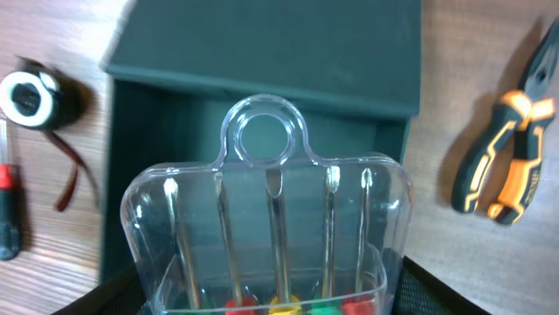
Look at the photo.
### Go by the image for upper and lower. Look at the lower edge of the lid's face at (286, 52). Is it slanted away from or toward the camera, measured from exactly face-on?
Toward the camera.

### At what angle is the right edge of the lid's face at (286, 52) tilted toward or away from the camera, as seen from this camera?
1° away from the camera.

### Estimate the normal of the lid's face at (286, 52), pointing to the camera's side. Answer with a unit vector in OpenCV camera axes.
x=-0.01, y=-0.36, z=-0.93

